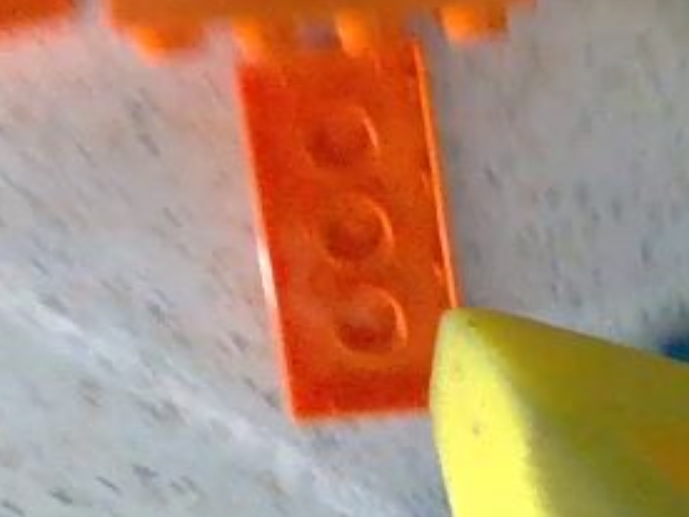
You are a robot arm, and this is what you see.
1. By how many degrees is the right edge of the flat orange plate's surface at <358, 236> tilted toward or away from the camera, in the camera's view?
Away from the camera by 6 deg.
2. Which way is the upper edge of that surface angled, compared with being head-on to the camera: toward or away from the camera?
Toward the camera.
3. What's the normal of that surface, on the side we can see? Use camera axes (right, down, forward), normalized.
(0.08, 0.32, -0.94)
